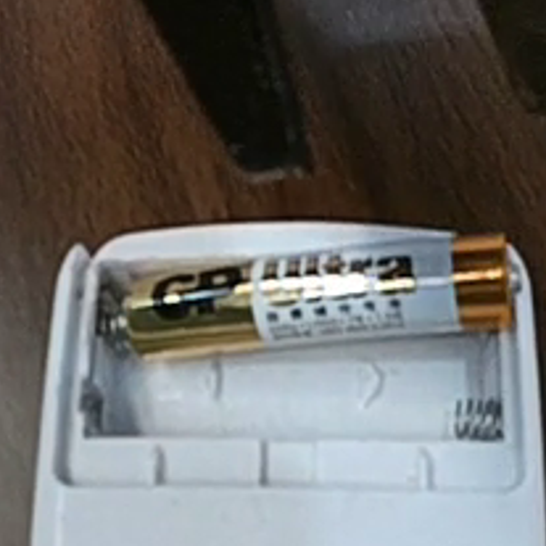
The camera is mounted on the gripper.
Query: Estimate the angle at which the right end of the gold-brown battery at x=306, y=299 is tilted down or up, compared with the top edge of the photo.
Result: up by 7°
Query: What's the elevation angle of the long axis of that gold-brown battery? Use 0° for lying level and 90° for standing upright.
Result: 8°
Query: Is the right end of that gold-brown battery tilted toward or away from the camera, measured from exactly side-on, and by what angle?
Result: toward the camera by 7°
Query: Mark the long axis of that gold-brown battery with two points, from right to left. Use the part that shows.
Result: x=513, y=280 and x=101, y=328
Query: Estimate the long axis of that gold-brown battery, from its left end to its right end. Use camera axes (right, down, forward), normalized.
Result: [0.98, -0.13, -0.15]
